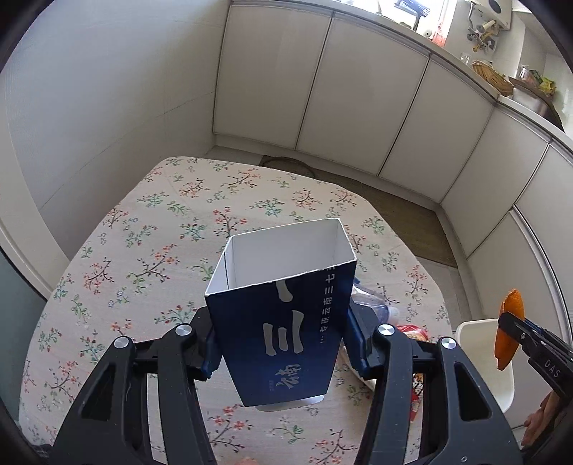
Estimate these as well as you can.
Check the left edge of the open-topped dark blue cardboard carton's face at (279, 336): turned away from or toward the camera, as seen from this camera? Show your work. Normal (right, down, forward): x=0.17, y=0.34, z=-0.92
Result: Toward.
